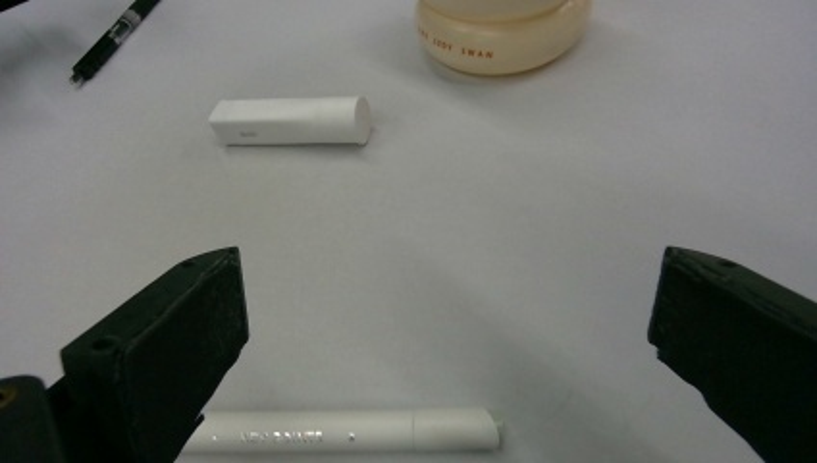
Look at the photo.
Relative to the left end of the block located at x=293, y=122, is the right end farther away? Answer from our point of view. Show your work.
Ends: right x=370, y=120; left x=209, y=124
Axis, left to right (right, down, forward): [0.96, 0.05, -0.27]
Result: no
